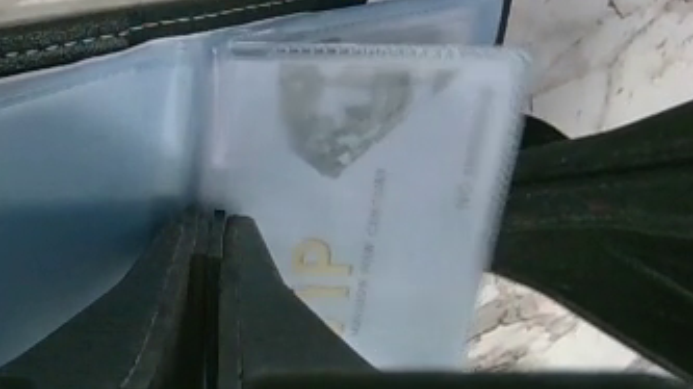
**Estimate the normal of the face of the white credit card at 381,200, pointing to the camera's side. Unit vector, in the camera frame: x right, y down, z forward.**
[0.11, 0.49, -0.86]

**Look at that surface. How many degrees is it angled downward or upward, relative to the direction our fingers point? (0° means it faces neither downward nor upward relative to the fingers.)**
25° upward

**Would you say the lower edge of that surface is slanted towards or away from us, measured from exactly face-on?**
away from us

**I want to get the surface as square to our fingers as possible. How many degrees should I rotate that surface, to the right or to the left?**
0°

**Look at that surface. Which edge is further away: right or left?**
the right edge

